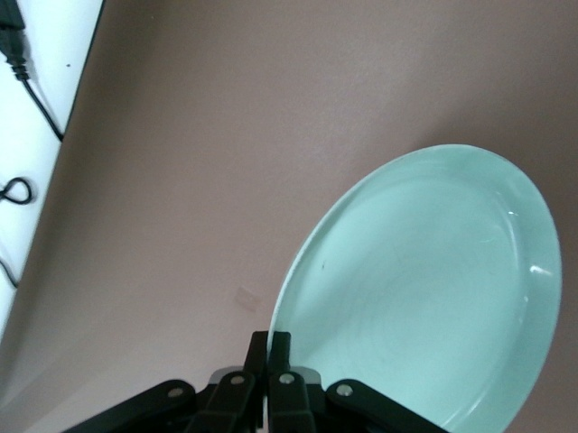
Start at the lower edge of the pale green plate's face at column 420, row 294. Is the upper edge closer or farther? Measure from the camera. closer
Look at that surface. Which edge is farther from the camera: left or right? the right edge
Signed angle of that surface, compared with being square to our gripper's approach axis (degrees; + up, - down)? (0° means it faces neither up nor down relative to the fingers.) -8
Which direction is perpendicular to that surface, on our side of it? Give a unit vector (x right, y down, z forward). [0.31, 0.20, -0.93]
